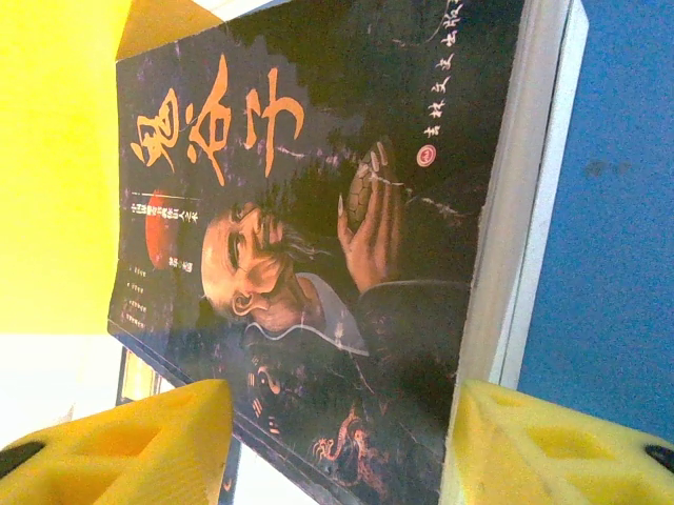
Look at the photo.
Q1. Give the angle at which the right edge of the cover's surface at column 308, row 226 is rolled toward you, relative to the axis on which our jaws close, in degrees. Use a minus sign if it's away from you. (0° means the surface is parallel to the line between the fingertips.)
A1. 44

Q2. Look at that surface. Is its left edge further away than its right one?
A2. Yes.

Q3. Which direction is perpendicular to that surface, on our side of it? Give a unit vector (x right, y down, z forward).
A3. (-0.69, 0.01, -0.72)

